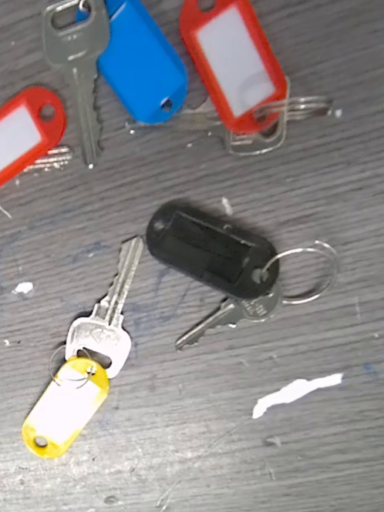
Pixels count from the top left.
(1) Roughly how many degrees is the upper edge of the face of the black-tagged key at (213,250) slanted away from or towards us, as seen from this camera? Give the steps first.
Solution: Normal (right, down, forward): (0.04, -0.06, -1.00)
Result: 4 degrees away from us
